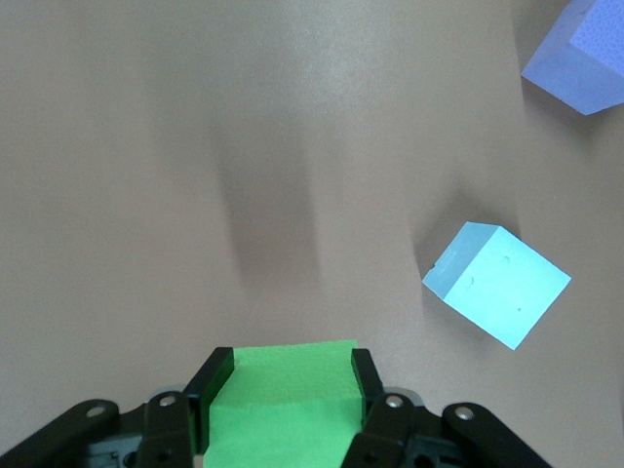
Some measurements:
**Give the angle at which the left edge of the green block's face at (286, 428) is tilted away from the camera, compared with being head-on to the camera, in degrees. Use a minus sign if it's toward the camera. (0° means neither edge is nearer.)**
4

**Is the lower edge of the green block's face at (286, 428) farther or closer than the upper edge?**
Farther

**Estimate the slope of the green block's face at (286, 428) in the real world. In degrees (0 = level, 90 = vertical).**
3 deg

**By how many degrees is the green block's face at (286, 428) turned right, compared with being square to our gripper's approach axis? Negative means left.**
1

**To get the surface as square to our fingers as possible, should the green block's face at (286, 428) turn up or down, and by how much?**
Turn it up by 1 deg

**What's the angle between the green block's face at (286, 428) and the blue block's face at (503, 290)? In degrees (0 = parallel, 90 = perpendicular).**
4 deg

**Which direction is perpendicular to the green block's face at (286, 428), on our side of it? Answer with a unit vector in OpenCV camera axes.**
[0.01, 0.09, -1.00]

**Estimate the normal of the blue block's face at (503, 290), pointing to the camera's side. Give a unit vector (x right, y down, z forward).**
[-0.06, 0.08, -0.99]

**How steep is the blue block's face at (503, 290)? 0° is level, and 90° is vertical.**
0 deg

